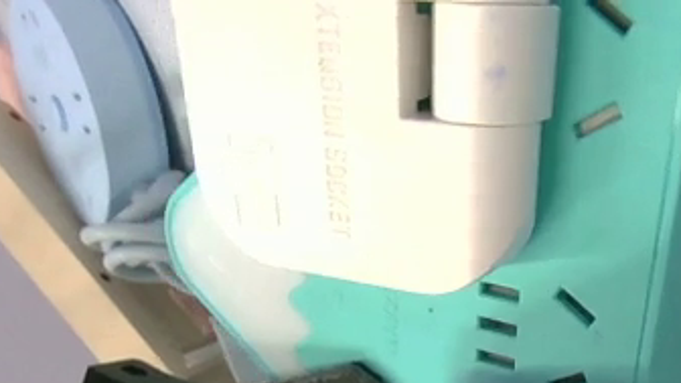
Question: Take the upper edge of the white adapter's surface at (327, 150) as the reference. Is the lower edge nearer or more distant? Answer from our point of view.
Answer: more distant

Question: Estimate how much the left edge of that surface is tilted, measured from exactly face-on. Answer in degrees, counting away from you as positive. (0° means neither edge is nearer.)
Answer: 36

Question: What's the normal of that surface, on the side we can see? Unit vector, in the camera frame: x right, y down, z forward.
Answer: (-0.57, 0.21, -0.80)

